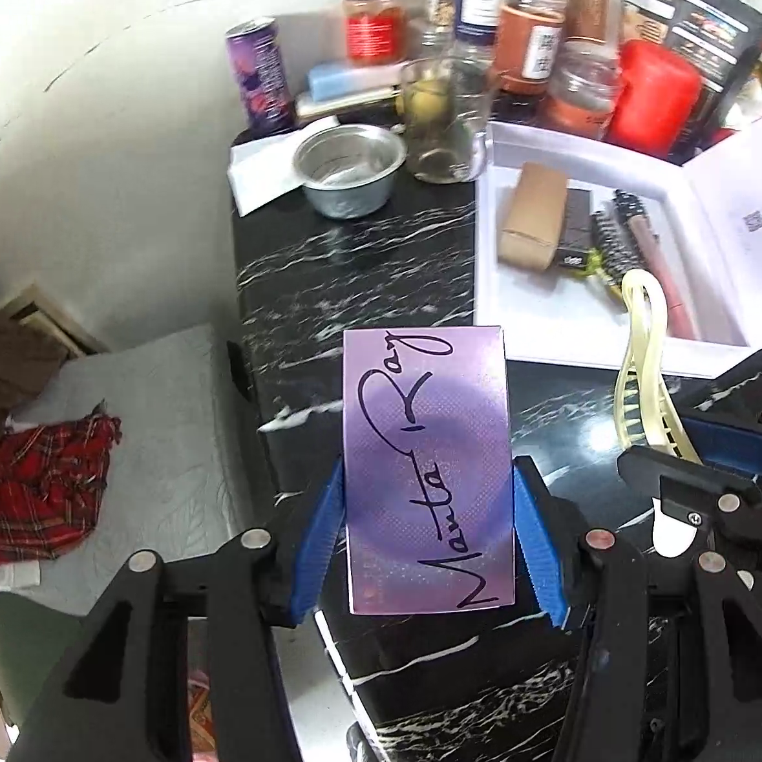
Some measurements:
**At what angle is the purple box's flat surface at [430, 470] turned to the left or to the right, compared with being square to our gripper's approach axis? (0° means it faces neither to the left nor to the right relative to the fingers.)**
Right by 2 degrees.

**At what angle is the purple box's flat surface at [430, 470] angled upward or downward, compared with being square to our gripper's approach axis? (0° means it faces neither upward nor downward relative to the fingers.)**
Up by 30 degrees.

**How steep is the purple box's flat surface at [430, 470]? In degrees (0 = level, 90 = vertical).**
10 degrees.

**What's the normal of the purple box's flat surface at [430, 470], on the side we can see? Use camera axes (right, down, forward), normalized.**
(-0.06, -0.19, -0.98)

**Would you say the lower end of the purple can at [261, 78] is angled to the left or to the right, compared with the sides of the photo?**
Right.

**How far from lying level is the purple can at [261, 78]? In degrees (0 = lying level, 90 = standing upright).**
88 degrees.

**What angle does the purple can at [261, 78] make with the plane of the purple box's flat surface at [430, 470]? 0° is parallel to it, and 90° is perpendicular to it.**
80 degrees.

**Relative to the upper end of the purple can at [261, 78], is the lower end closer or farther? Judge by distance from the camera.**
Farther.

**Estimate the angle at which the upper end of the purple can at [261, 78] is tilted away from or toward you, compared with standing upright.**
Away by 1 degree.

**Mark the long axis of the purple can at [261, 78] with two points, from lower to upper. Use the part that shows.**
[278, 135] and [246, 21]

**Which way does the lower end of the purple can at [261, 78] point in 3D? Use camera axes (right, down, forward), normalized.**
(0.10, 0.36, 0.93)

